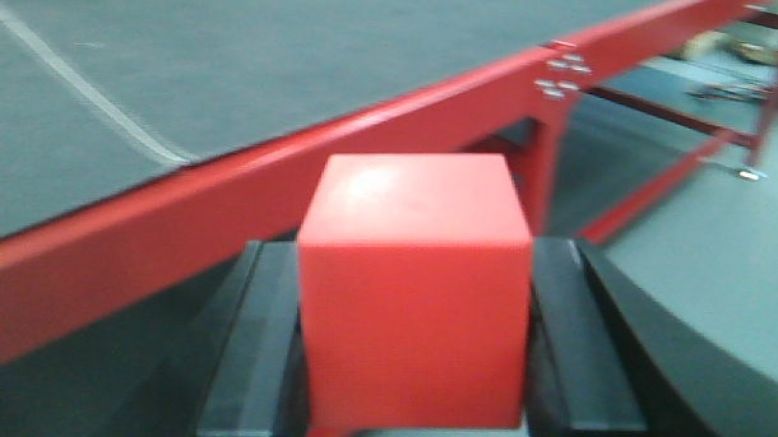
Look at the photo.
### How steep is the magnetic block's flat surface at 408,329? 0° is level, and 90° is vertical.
90 deg

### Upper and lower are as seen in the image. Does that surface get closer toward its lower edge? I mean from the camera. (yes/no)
No

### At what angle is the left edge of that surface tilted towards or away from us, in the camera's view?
2 deg towards us

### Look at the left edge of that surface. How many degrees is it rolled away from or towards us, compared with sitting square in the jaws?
1 deg towards us

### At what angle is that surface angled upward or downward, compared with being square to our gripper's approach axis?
4 deg downward

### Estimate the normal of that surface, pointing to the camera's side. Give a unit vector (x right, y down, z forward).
x=0.00, y=0.57, z=-0.82

